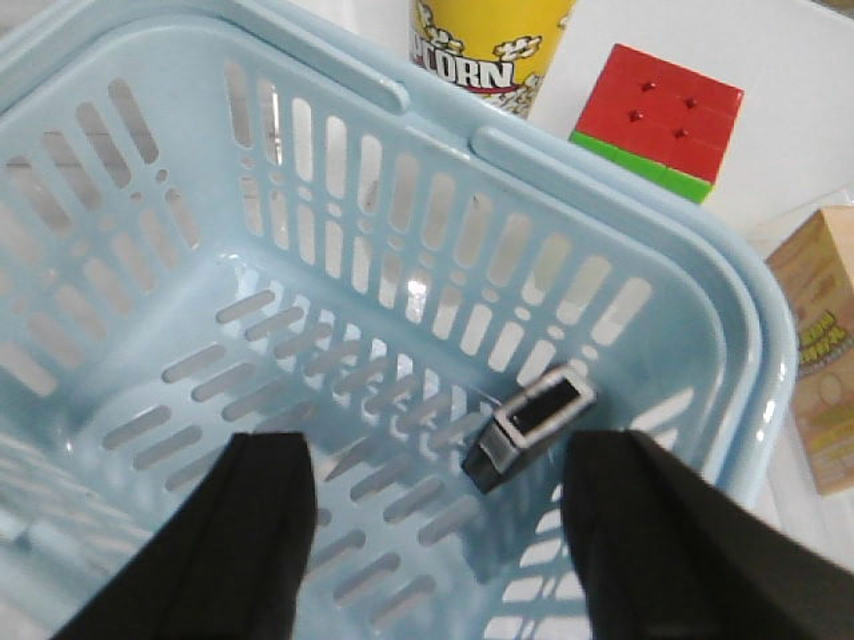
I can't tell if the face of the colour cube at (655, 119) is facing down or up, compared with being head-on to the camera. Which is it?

Up.

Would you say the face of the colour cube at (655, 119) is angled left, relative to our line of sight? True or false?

False.

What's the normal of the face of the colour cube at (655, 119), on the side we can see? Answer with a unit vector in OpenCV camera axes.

[0.09, -0.43, -0.90]

